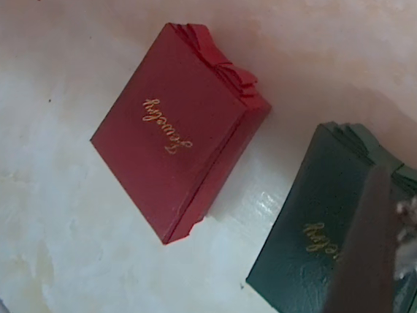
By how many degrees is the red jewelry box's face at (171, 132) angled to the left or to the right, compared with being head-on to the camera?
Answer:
41 degrees left.
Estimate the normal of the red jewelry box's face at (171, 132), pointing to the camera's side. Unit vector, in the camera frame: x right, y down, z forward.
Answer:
(-0.60, 0.07, -0.80)
